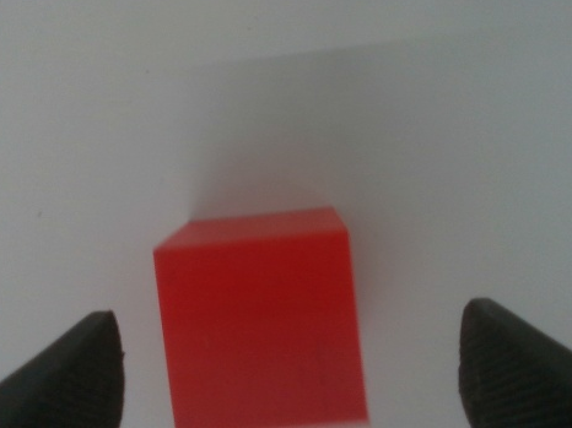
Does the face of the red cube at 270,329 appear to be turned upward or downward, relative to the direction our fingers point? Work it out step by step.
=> Normal (right, down, forward): (-0.03, 0.10, -0.99)
Fingers: (-0.02, -0.38, 0.92)
Result: upward
